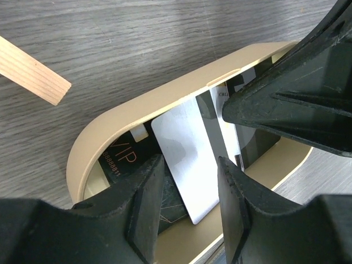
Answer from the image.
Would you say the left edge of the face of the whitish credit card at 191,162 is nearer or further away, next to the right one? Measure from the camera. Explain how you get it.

Normal (right, down, forward): (0.51, 0.20, -0.84)
Result: Nearer

